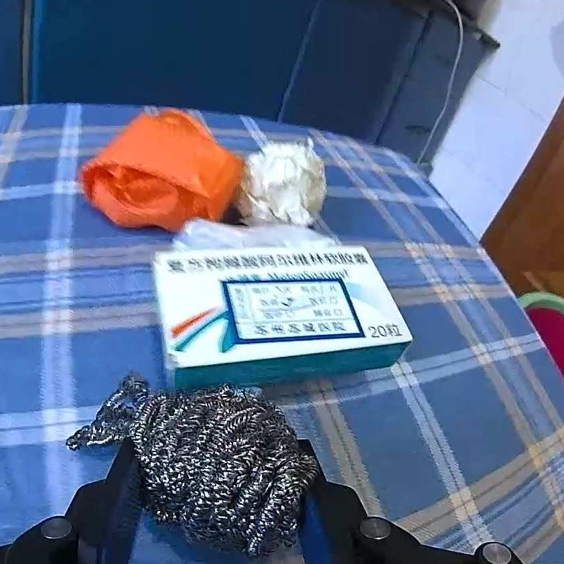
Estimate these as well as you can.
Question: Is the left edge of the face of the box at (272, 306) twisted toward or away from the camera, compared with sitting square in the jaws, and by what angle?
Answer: 8 degrees toward the camera

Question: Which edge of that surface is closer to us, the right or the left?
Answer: The left edge

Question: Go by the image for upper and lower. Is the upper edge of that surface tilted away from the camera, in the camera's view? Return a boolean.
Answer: True

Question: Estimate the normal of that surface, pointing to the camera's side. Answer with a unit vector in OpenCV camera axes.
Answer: x=0.27, y=-0.64, z=-0.72

